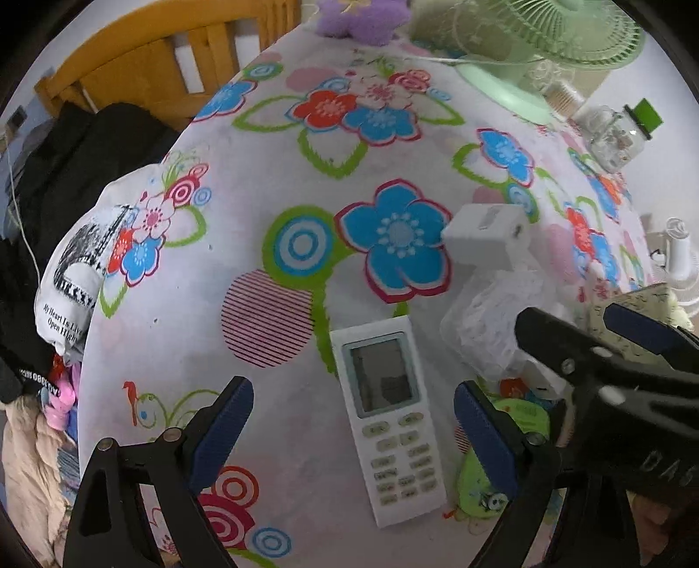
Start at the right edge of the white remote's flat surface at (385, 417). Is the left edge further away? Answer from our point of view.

no

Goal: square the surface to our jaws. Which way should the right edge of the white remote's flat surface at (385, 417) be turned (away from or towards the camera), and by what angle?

turn it towards the camera by 6°

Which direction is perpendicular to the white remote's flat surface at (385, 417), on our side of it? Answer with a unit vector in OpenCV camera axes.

[0.11, -0.31, -0.95]

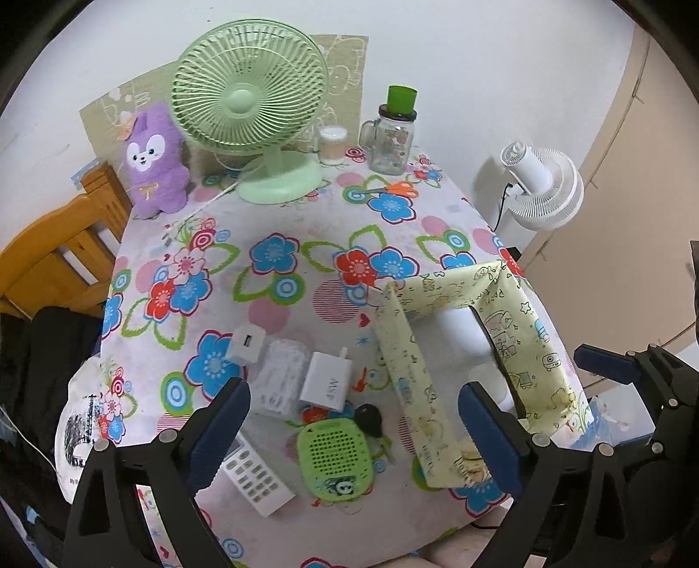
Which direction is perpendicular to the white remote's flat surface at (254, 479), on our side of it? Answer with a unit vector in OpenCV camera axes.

[0.06, -0.56, -0.82]

